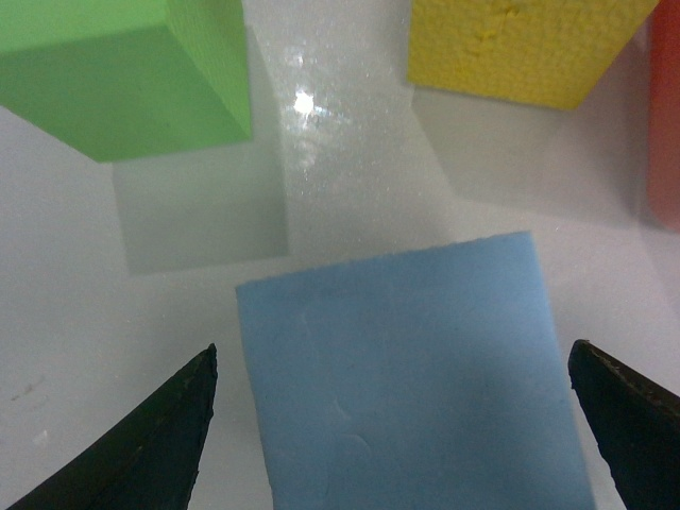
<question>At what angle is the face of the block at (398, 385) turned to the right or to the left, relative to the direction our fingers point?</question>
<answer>Left by 7°</answer>
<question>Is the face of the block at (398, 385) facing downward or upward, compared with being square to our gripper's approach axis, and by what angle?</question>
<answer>Up by 38°</answer>
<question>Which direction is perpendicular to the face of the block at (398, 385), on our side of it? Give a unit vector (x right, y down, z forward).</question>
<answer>(-0.09, -0.16, -0.98)</answer>
